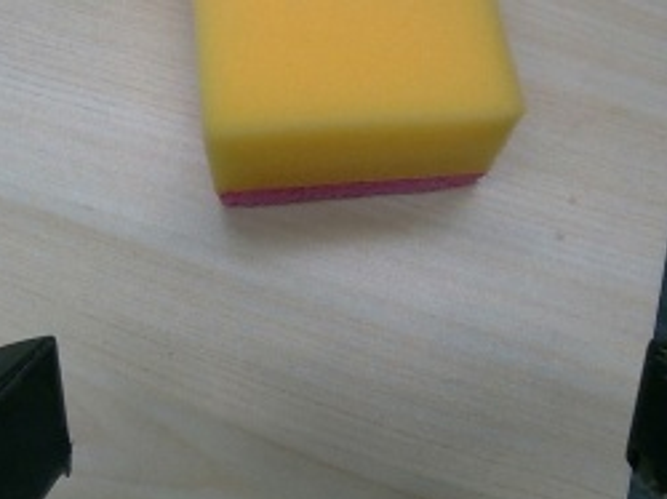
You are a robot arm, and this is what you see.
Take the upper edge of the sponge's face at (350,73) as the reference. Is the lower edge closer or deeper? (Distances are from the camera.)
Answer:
closer
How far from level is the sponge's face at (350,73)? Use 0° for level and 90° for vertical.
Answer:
1 degree
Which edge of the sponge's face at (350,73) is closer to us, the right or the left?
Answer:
left
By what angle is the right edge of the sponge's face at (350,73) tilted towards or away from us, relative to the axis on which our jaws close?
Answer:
away by 2 degrees
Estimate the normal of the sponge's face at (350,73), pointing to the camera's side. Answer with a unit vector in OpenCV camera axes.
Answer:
x=0.10, y=-0.33, z=-0.94
